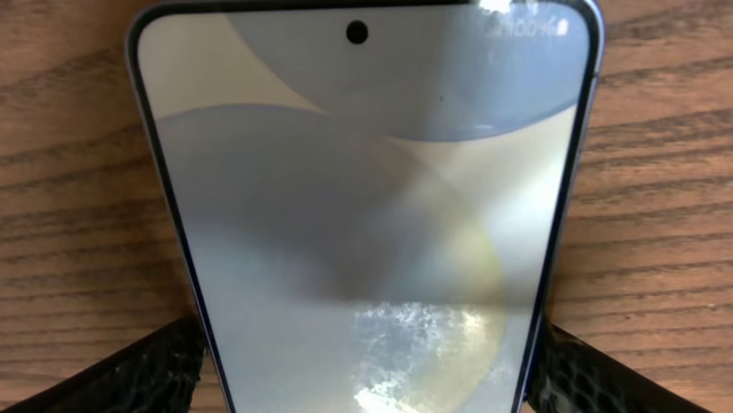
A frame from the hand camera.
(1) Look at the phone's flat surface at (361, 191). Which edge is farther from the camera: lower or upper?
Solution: lower
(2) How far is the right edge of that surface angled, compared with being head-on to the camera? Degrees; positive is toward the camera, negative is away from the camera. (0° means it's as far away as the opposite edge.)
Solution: 2
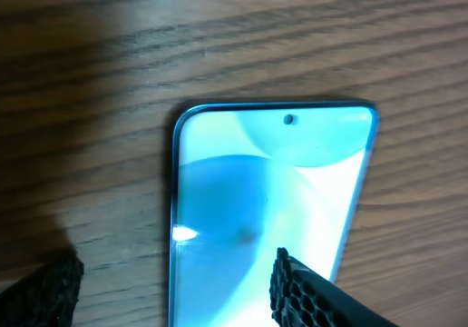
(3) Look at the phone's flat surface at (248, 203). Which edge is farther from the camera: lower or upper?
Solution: lower
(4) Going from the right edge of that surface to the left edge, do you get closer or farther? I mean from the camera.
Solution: closer
